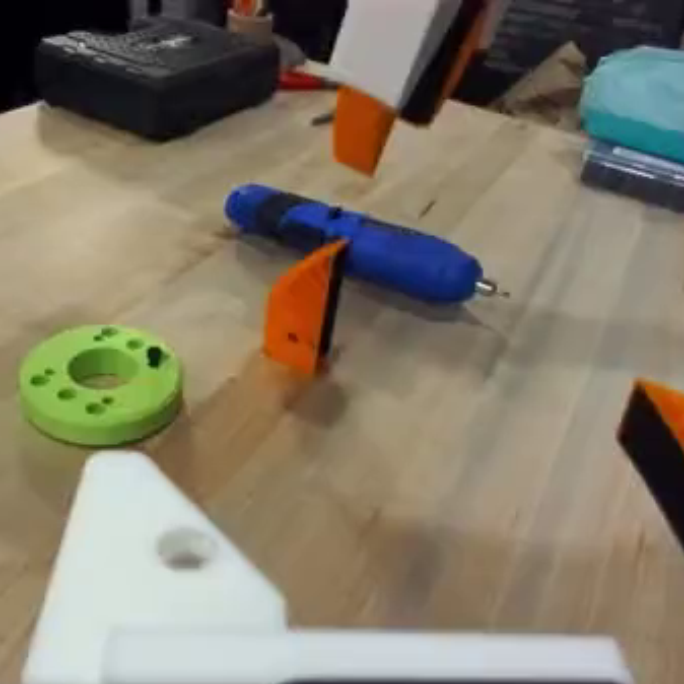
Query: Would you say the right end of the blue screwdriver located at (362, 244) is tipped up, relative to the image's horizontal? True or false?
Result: False.
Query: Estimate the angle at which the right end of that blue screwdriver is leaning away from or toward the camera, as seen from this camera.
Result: 20° toward.
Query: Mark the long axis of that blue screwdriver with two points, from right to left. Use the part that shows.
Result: (497, 294) and (228, 195)
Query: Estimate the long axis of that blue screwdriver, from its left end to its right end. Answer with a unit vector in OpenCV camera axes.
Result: [0.87, 0.37, -0.31]
